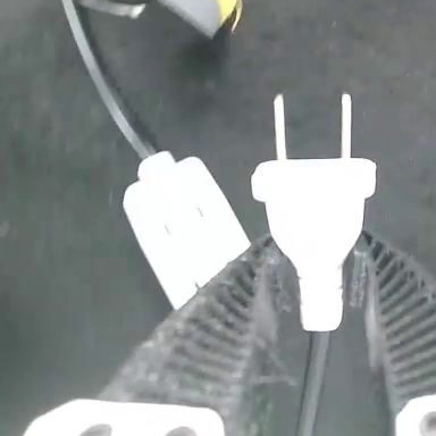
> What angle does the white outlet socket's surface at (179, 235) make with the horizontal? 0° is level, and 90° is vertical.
6 deg
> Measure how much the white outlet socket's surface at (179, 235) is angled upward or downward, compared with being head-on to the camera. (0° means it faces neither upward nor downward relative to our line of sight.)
upward by 2 deg
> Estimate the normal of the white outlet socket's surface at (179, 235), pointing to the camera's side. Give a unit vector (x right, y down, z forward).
x=0.04, y=-0.06, z=-1.00
